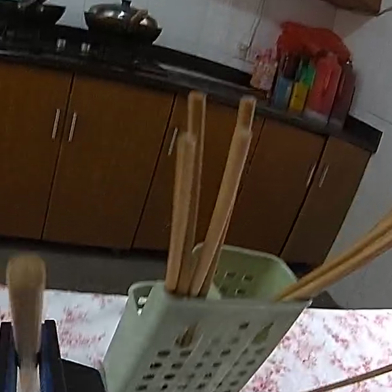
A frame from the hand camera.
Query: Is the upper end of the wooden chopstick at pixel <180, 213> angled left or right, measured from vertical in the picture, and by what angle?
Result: Right by 7°
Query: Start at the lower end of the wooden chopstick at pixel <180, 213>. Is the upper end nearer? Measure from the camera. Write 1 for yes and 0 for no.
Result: 1
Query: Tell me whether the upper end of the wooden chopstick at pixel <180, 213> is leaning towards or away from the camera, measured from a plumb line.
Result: Towards the camera
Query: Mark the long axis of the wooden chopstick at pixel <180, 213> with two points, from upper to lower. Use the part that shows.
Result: <188, 133> and <169, 293>
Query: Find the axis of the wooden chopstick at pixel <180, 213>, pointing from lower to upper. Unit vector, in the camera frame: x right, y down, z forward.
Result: [0.11, -0.69, -0.72]
